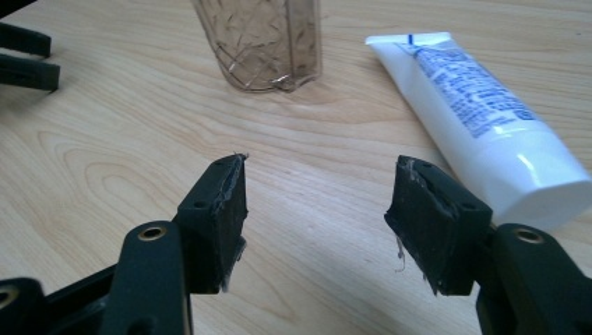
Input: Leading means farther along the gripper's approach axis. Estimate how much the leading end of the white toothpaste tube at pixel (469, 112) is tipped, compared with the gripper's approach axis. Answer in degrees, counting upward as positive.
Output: 28
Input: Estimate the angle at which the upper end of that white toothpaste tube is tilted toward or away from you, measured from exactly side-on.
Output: Away by 46°.
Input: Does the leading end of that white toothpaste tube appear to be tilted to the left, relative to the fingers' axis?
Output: Yes.
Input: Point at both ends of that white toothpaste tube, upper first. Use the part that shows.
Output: (385, 19) and (567, 221)
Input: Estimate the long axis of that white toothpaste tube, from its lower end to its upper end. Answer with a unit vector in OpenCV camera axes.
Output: [-0.13, -0.71, 0.69]
